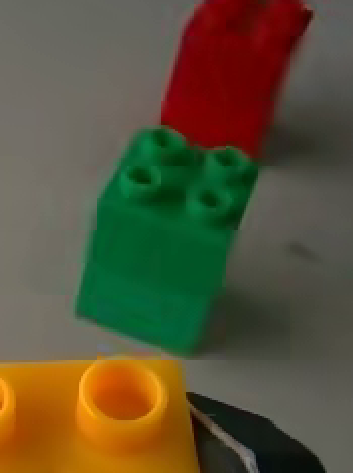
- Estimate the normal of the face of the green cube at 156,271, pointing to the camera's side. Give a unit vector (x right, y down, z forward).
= [-0.18, 0.45, -0.87]
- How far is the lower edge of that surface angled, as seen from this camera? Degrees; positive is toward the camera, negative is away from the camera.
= -30
